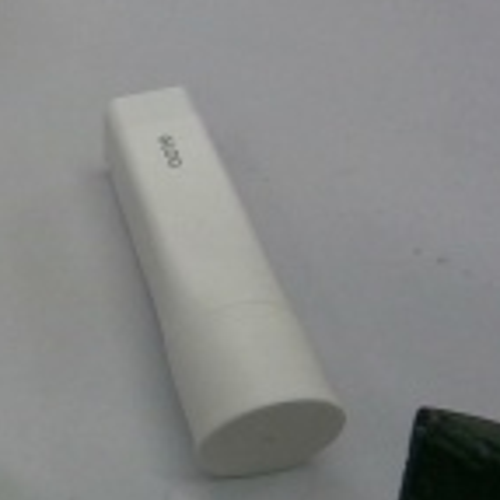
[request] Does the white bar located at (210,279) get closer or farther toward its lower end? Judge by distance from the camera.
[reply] closer
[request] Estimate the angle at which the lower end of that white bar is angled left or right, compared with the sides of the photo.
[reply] 23° right
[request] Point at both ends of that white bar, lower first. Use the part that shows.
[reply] (290,466) and (129,93)
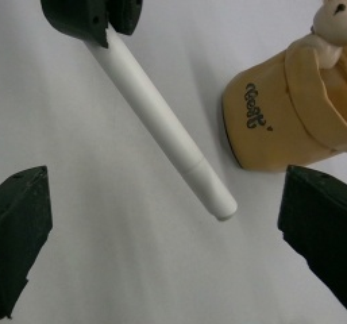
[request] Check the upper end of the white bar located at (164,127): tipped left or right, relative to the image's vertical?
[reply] left
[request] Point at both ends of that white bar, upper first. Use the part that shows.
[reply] (98,33) and (228,217)
